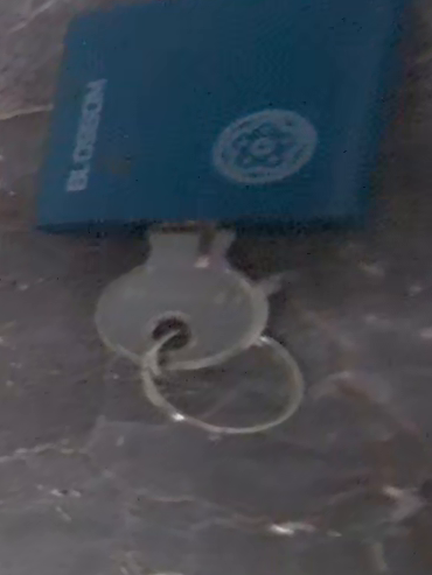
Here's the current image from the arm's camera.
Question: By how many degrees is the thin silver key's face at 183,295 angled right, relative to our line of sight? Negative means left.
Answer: -9

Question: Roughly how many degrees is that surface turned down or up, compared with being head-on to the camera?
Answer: Down by 12°

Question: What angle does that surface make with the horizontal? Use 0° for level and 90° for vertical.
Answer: 20°

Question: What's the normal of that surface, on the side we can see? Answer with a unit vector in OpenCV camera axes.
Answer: [-0.14, 0.19, -0.97]

